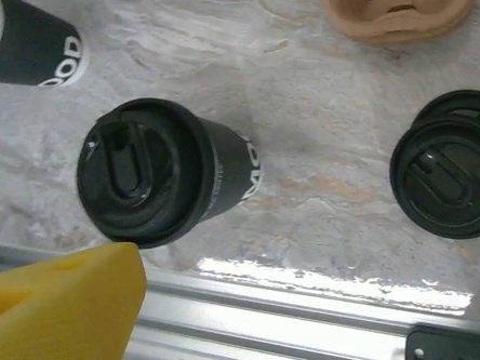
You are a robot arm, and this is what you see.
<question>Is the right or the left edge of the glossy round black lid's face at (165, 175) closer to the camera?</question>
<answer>Right</answer>
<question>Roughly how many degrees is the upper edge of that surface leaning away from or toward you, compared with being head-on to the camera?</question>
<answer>Toward by 4°</answer>
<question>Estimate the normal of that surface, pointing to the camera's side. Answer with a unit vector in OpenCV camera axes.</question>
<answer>x=-0.42, y=0.08, z=-0.90</answer>
